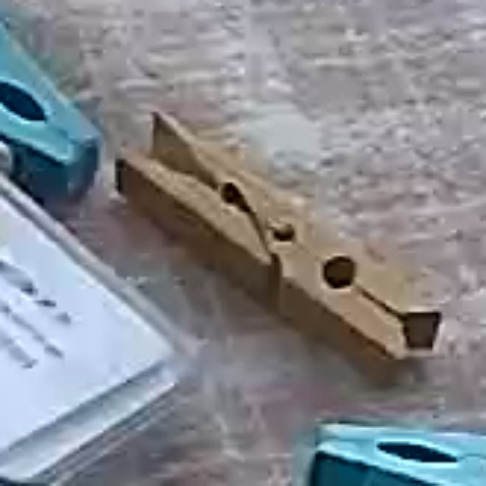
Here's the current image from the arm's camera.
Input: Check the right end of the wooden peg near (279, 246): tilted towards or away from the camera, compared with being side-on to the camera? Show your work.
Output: Ends: right (431, 351); left (126, 142)
Axis, left to right (right, down, forward): [0.78, 0.54, -0.32]
Result: Towards.
